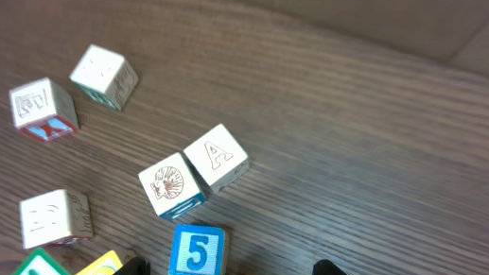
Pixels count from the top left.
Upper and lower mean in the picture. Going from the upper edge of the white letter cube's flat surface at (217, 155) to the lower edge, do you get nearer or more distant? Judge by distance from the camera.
nearer
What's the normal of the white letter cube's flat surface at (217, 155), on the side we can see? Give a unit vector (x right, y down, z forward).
[-0.02, -0.36, -0.93]
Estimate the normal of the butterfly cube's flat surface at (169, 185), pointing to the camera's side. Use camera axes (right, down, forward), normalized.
[-0.06, -0.35, -0.93]
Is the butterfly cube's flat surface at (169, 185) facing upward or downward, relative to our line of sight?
up
